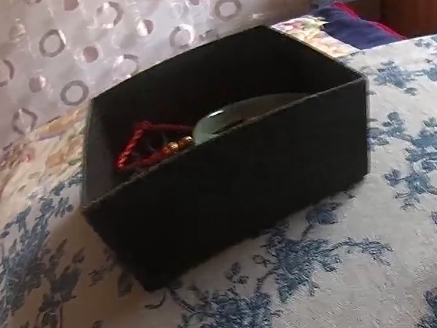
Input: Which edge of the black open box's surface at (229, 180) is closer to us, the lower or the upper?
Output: the upper edge
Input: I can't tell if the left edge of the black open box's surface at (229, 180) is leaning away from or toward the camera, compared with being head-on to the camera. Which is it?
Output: toward the camera
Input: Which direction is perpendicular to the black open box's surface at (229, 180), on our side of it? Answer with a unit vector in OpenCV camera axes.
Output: [0.30, 0.49, -0.82]
